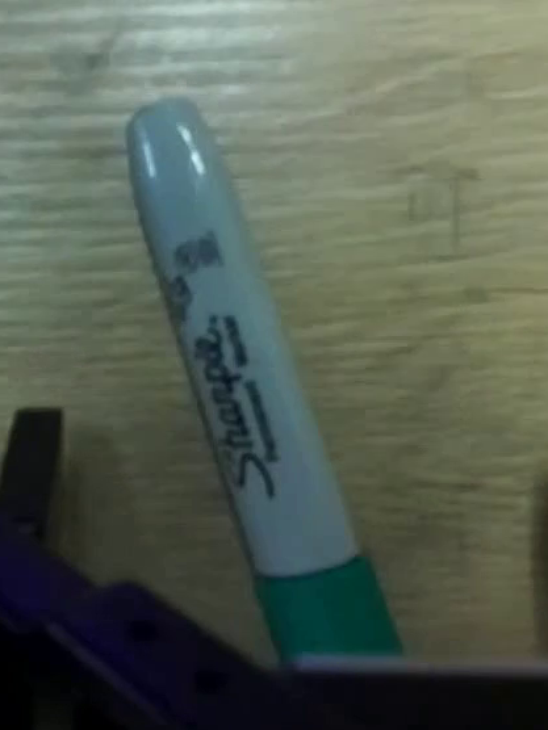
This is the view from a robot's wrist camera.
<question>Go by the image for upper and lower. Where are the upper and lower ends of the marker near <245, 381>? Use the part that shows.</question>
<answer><154, 103> and <341, 670></answer>
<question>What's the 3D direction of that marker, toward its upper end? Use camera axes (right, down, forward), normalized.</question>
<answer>[-0.31, -0.95, -0.02]</answer>
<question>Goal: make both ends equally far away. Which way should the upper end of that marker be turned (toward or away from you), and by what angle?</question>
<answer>turn it away from me by 2 degrees</answer>
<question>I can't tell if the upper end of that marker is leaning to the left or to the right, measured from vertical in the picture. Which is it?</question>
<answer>left</answer>
